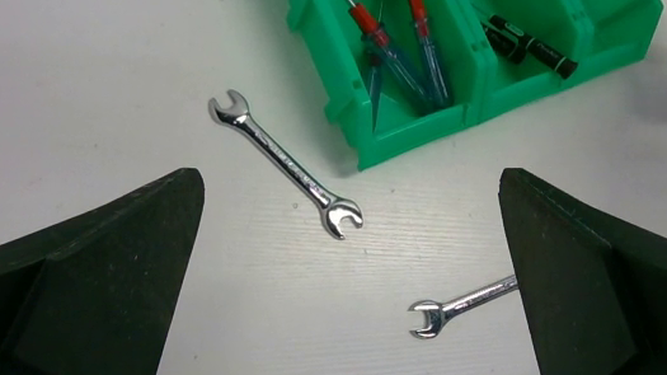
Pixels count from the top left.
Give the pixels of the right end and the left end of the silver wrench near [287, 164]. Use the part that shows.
[356, 232] and [217, 94]
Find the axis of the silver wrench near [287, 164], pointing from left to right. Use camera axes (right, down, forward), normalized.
x=0.71, y=0.70, z=0.08
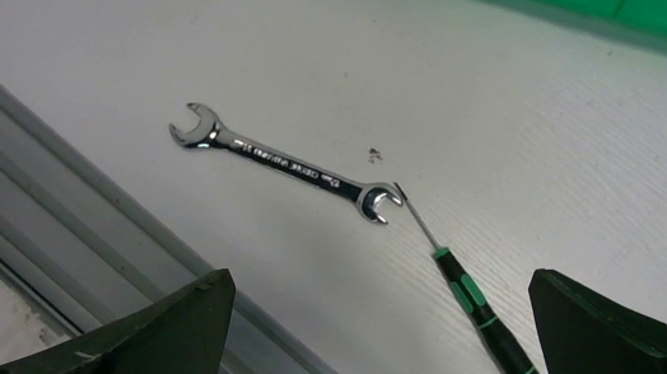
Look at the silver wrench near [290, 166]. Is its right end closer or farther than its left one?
Closer.
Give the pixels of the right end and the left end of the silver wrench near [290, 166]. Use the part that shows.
[399, 211] and [172, 117]
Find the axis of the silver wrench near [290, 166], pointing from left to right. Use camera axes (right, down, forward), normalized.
x=0.92, y=0.38, z=-0.14
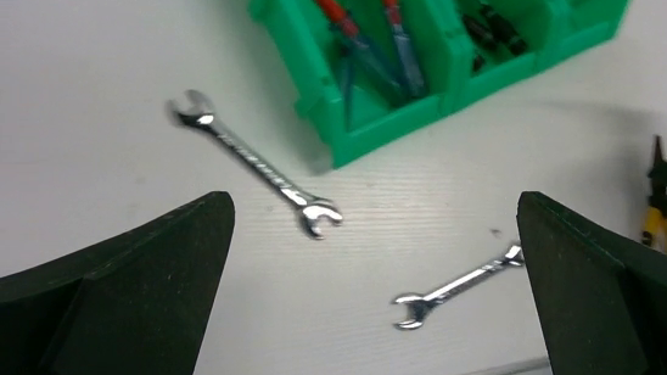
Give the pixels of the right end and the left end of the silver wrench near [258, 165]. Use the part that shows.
[335, 230] and [176, 94]
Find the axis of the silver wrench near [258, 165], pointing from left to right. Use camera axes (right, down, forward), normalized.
x=0.75, y=0.65, z=0.13
